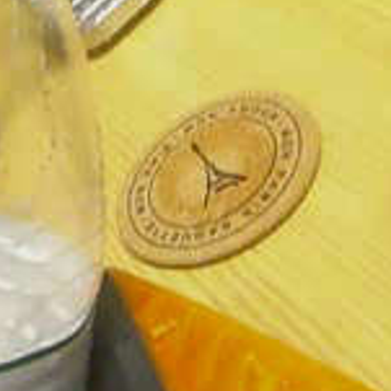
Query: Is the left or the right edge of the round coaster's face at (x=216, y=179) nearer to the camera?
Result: Right.
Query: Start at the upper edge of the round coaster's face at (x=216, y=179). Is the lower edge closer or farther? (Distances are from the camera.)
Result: Closer.
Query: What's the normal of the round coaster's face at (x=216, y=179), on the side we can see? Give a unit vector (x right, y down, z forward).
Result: x=-0.44, y=-0.56, z=-0.70
